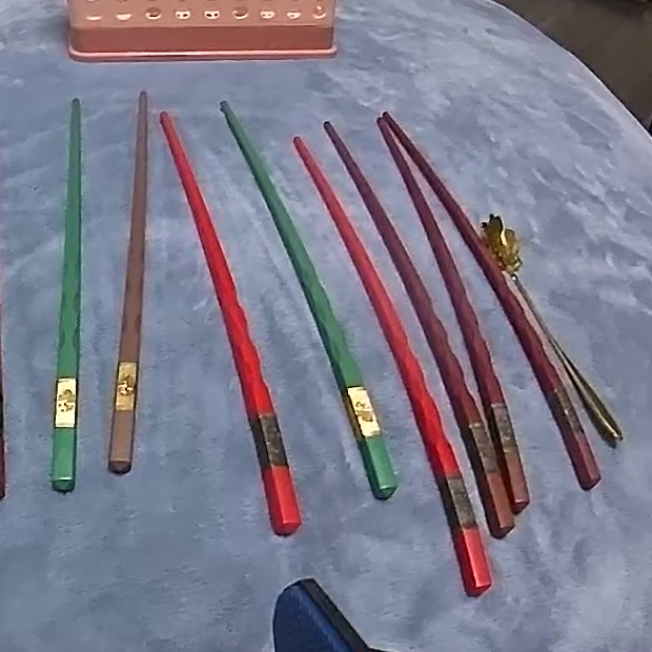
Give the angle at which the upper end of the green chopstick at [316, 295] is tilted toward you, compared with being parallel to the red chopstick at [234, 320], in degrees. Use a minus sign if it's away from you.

0

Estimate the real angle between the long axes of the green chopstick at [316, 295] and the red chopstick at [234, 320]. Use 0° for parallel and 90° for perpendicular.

0°

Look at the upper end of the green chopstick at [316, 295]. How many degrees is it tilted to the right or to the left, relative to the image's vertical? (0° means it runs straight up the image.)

to the left by 23°

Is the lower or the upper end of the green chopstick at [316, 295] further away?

the upper end

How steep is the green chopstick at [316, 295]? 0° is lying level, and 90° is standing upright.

1°

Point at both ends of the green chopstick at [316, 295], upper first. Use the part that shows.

[222, 102] and [387, 498]

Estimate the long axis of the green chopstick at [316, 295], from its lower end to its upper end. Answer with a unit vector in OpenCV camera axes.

[-0.29, -0.72, 0.63]

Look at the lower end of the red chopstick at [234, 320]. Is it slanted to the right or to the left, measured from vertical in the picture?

to the right

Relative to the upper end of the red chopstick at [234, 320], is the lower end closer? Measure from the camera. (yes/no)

yes

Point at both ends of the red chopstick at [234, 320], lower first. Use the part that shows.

[288, 534] and [162, 111]

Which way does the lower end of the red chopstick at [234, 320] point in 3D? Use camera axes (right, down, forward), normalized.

[0.30, 0.72, -0.62]

